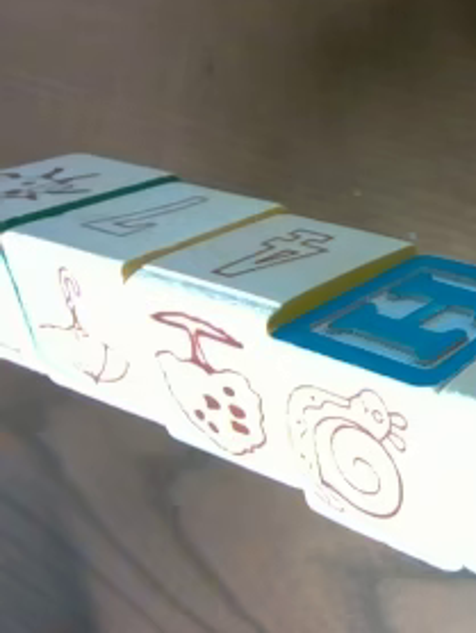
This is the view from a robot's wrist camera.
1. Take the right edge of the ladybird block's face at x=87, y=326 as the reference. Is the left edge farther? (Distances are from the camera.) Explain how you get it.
Normal (right, down, forward): (-0.83, 0.31, -0.47)
Result: Yes.
